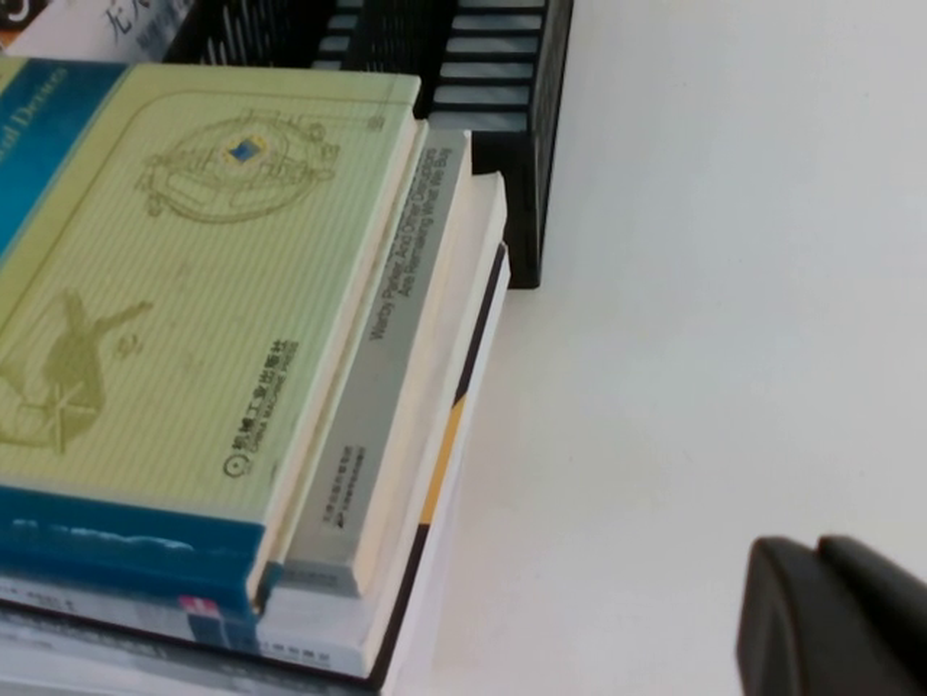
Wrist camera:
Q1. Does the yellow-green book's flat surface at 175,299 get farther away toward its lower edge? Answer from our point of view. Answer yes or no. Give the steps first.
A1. Normal (right, down, forward): [-0.08, -0.60, -0.80]
Result: no

